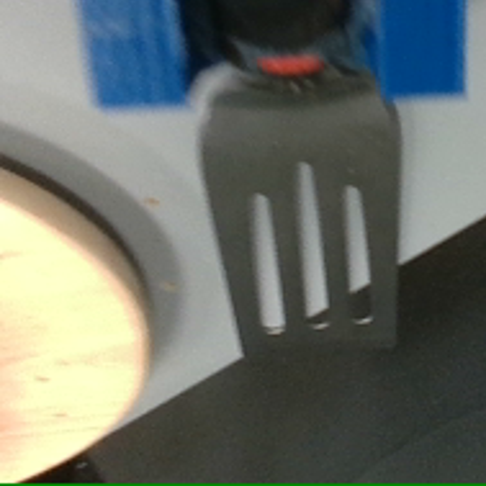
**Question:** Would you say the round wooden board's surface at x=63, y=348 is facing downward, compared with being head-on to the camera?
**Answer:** yes

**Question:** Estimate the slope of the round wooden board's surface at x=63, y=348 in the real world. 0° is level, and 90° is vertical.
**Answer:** 0 degrees

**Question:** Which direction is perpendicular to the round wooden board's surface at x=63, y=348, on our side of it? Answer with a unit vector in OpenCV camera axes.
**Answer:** x=-0.01, y=0.69, z=-0.72

